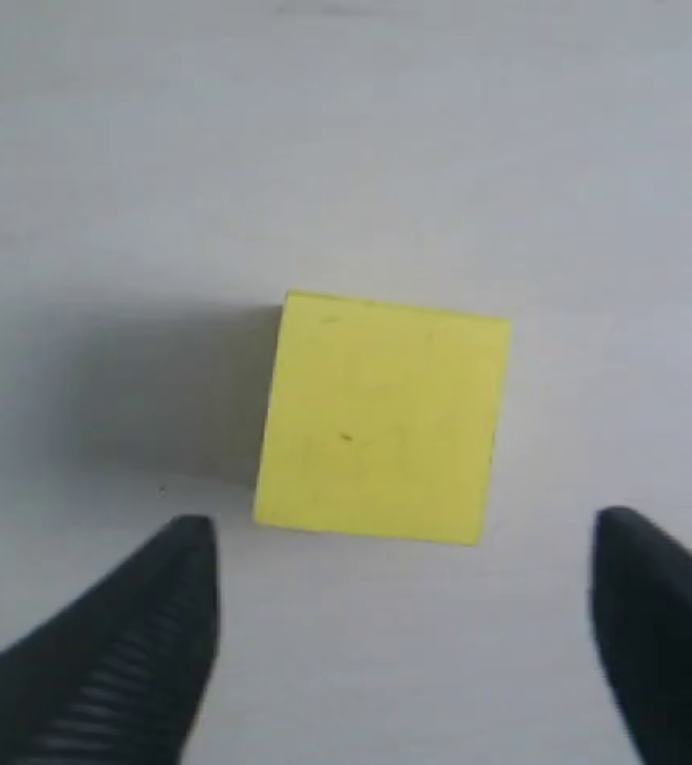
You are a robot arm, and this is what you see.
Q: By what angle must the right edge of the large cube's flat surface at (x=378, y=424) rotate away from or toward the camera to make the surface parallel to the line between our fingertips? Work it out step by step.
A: Normal (right, down, forward): x=0.08, y=0.03, z=-1.00
Line between the fingertips: x=1.00, y=0.02, z=-0.04
Result: turn it 7 degrees toward the camera
